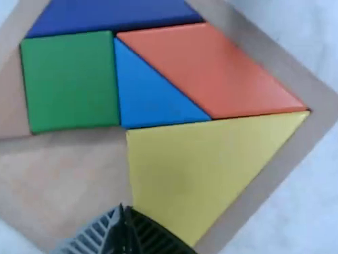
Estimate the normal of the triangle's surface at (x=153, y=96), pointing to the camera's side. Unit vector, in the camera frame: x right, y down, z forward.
x=0.01, y=-0.01, z=-1.00
